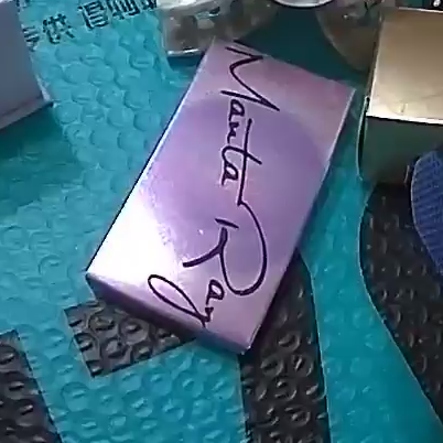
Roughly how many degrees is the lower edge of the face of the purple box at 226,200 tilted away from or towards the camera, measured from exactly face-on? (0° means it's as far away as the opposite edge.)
18 deg towards the camera
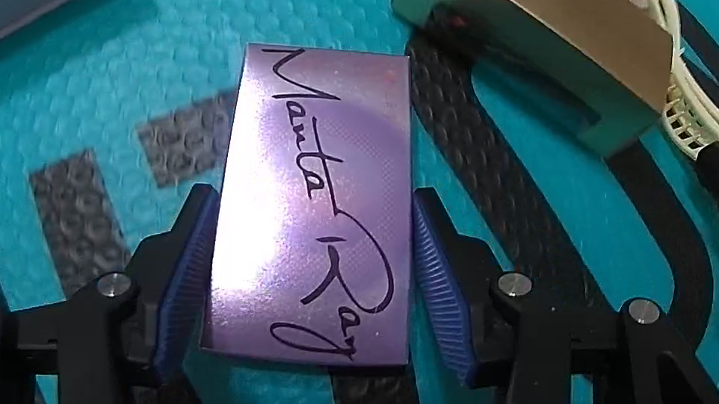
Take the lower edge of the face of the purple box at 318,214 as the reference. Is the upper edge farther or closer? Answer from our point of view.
Farther
